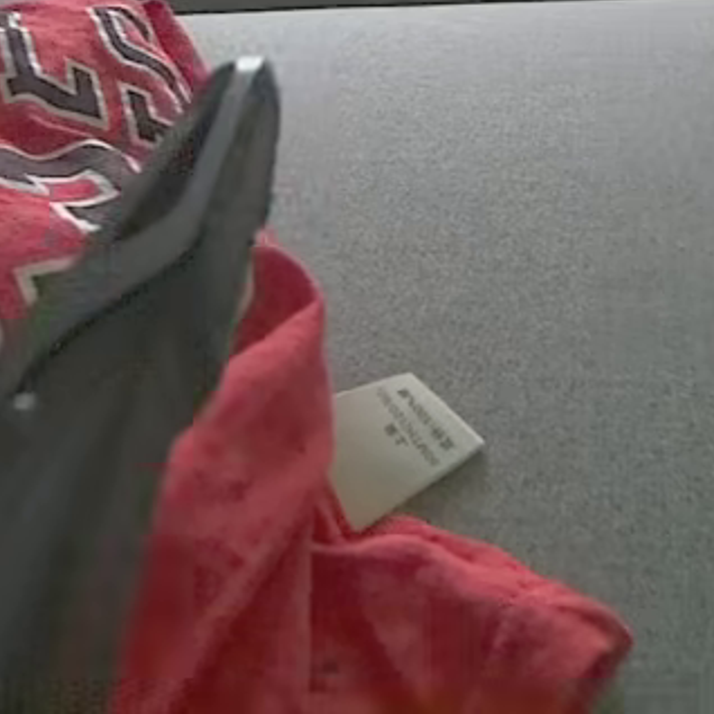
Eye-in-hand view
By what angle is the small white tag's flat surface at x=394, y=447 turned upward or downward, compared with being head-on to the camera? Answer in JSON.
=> {"direction": "up", "degrees": 40}
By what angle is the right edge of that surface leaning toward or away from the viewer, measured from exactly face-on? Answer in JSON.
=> {"direction": "toward", "degrees": 7}
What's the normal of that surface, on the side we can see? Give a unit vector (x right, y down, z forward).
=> (-0.12, -0.70, -0.71)
